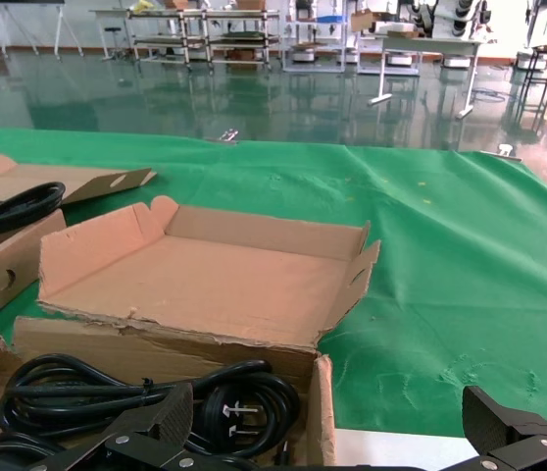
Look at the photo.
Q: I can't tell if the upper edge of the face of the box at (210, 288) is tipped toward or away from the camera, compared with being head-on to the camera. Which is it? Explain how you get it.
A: Normal (right, down, forward): [0.01, -0.94, -0.35]
Result: away
